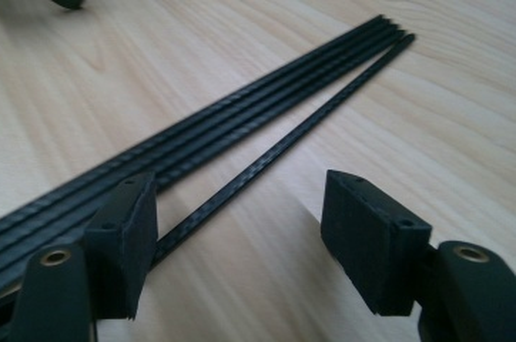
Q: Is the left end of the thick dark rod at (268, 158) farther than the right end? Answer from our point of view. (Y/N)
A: N
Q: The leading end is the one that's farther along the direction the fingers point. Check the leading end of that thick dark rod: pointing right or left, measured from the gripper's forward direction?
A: Right.
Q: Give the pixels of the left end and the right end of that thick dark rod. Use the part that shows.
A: (146, 261) and (413, 35)
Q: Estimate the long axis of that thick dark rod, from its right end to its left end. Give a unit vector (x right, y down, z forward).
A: (-0.69, 0.60, -0.41)
